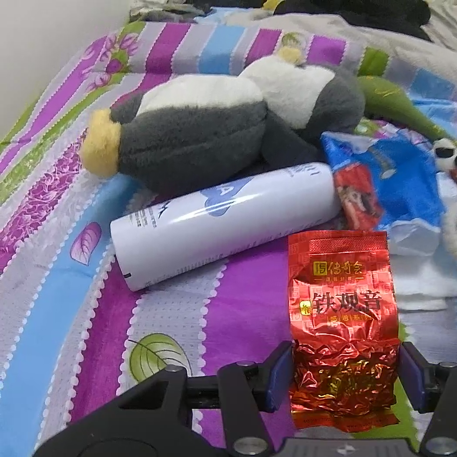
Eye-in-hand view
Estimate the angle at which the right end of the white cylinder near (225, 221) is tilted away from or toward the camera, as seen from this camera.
Away from the camera by 15°.
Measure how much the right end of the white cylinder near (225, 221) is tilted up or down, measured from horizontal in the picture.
Up by 18°.
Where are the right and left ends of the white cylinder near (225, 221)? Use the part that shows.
(336, 189) and (117, 259)
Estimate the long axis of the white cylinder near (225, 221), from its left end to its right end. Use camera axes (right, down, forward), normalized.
[0.93, -0.29, 0.23]
